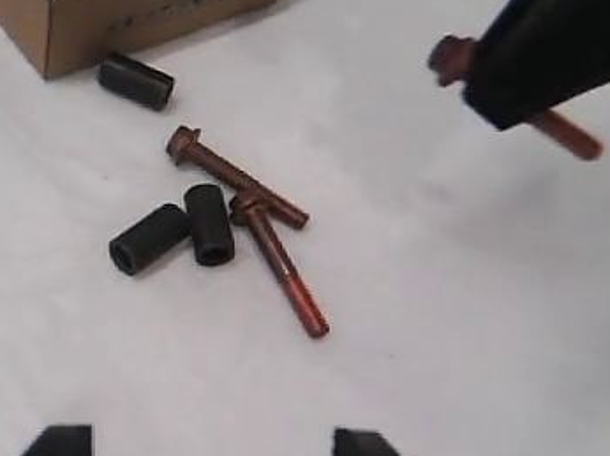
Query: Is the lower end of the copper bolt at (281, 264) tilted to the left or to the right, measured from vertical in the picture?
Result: right
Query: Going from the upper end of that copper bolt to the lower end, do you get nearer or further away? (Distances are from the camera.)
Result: nearer
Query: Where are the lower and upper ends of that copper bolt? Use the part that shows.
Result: (321, 337) and (240, 192)
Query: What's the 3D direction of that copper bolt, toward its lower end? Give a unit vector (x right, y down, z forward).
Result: (0.47, 0.82, -0.33)
